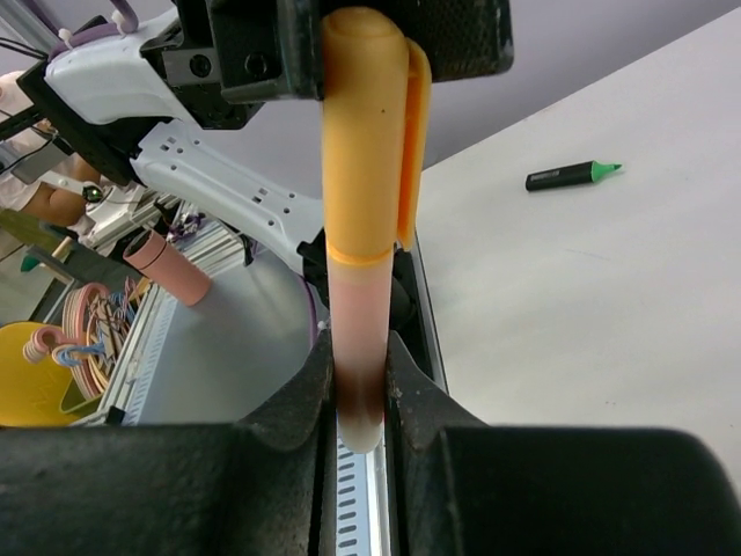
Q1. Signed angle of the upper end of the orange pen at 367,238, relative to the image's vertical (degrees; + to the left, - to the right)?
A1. -3

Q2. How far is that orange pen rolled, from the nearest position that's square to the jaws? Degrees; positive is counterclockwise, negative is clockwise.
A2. -3

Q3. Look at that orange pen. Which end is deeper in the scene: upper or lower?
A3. lower

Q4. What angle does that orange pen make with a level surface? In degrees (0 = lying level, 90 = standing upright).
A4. 56 deg

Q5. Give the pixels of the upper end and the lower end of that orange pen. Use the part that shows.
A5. 381,8 and 354,451

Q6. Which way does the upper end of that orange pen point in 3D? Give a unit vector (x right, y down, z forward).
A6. x=0.05, y=-0.77, z=-0.64

